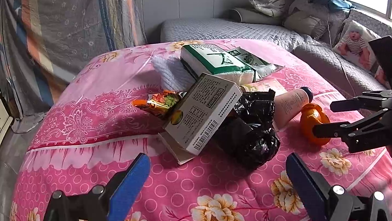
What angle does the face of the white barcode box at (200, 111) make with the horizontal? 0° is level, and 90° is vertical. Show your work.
Normal (right, down, forward): [-0.56, -0.48, -0.68]
Up: [-0.05, -0.76, -0.64]
Result: 34 degrees.
